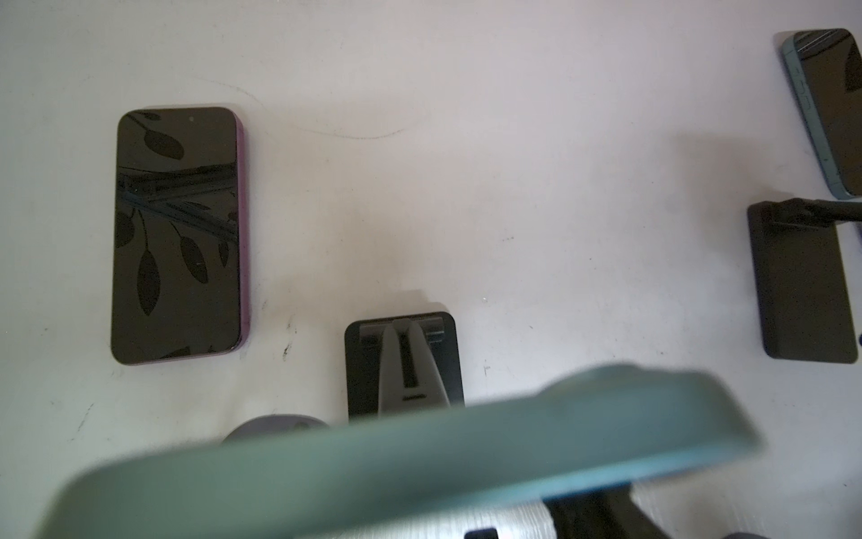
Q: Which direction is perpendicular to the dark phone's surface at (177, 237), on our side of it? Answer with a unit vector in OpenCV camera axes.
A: x=0.09, y=-0.15, z=-0.98
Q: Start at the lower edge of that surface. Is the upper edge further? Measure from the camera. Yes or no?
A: yes
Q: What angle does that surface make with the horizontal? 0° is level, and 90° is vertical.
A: 2°
